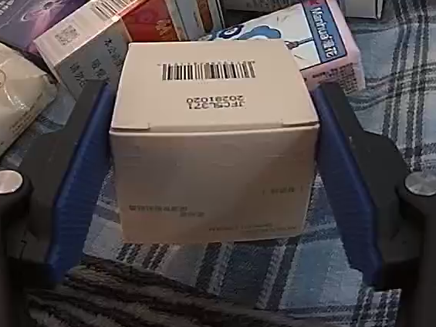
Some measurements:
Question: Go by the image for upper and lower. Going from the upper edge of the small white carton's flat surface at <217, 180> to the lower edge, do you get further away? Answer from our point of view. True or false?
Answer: True.

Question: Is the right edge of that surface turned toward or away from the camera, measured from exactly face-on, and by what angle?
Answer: Away from the camera by 2°.

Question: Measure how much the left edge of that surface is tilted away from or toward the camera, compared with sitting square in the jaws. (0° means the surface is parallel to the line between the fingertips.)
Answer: 0°.

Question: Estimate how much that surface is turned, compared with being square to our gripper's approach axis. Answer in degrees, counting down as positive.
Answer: -2

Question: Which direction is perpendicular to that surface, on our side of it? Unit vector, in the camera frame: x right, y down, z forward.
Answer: [0.03, 0.59, -0.81]

